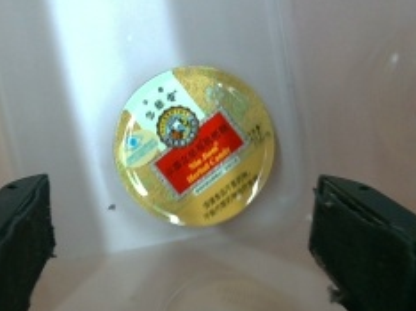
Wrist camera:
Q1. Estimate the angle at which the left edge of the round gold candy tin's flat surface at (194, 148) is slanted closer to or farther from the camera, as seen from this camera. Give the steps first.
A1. Normal (right, down, forward): (0.14, 0.06, -0.99)
Result: 6 degrees closer

